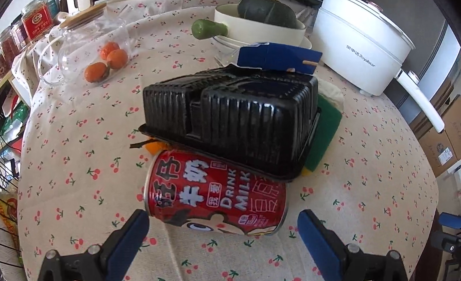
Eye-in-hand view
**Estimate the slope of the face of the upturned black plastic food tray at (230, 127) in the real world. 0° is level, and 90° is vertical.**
64 degrees

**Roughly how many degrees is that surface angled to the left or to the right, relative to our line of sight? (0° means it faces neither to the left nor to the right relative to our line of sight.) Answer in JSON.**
{"direction": "left", "degrees": 30}

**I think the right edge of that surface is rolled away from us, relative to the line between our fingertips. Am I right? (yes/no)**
No

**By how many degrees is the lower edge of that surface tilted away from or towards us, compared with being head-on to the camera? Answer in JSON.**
{"direction": "away", "degrees": 17}

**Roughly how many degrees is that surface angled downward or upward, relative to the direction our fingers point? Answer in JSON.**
{"direction": "down", "degrees": 14}

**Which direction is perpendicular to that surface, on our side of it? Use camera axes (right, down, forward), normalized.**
(-0.49, 0.32, -0.81)

